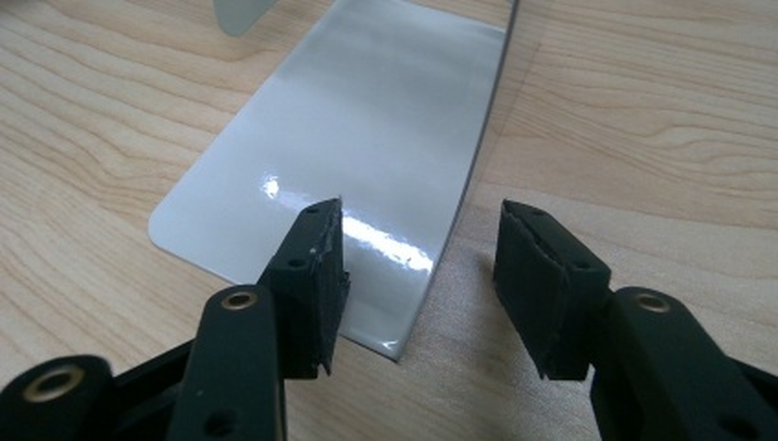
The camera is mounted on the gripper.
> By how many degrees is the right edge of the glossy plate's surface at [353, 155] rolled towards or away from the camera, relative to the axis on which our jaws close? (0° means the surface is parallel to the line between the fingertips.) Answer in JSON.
{"direction": "towards", "degrees": 2}
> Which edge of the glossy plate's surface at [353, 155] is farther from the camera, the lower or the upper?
The upper edge.
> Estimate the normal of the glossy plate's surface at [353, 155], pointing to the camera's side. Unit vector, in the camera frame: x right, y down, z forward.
[-0.02, -0.50, -0.87]
